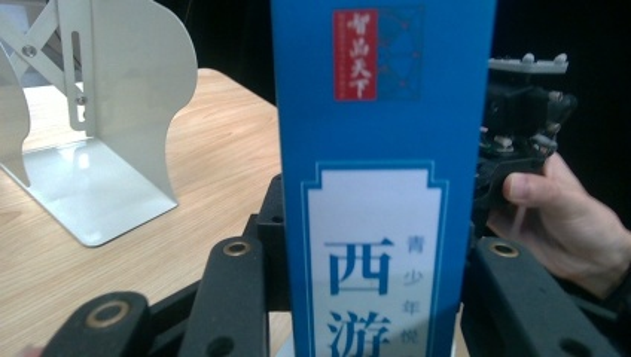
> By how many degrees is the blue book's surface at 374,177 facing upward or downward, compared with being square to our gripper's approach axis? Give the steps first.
Normal (right, down, forward): (-0.04, 0.33, -0.94)
Fingers: (0.00, -0.30, 0.95)
Result: Down by 2 degrees
